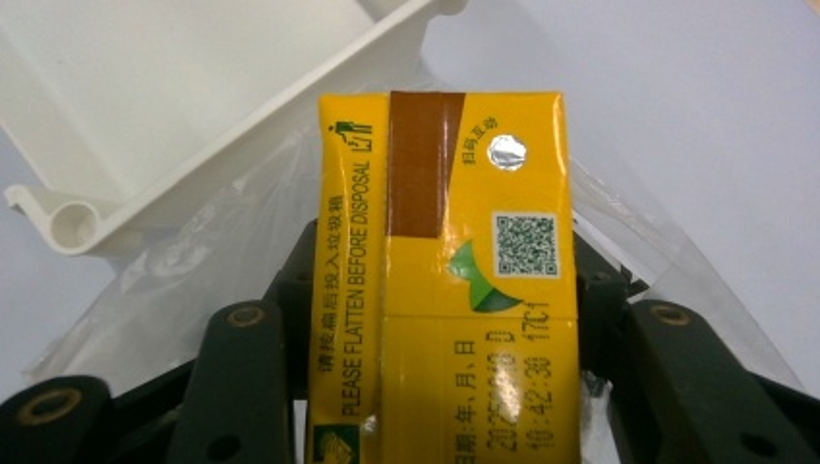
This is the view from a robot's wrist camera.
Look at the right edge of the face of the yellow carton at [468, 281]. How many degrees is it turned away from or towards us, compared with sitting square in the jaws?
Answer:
2° towards.
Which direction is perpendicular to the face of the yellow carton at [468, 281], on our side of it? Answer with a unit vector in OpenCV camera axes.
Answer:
(-0.02, -0.23, -0.97)
